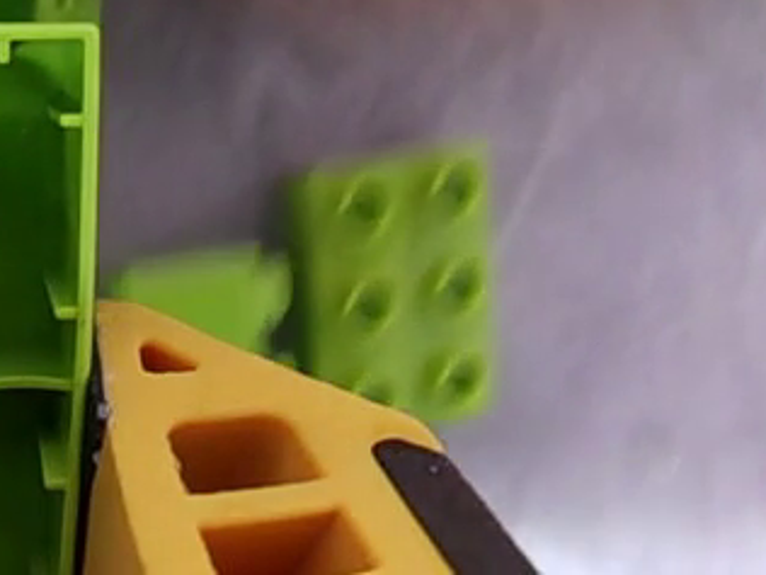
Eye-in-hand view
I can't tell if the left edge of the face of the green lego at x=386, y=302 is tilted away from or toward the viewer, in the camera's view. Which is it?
Toward.
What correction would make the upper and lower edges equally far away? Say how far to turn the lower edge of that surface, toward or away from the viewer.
Turn it toward the viewer by 6°.
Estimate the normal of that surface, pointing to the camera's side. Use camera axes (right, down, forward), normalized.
x=0.30, y=0.08, z=-0.95
